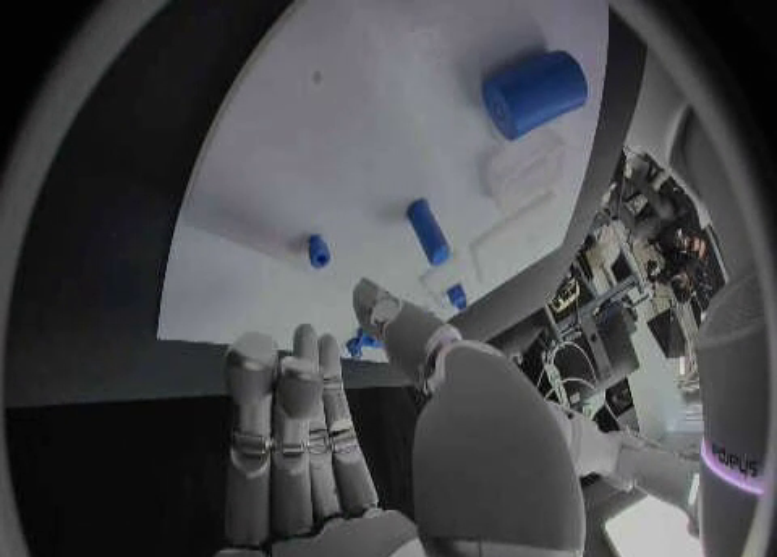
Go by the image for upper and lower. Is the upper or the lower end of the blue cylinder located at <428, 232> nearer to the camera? The lower end
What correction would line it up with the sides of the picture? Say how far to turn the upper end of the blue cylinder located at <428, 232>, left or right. Turn it 27° right
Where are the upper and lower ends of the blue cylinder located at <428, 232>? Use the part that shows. <412, 202> and <443, 261>
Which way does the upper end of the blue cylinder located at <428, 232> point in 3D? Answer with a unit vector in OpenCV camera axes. (-0.37, -0.78, 0.50)
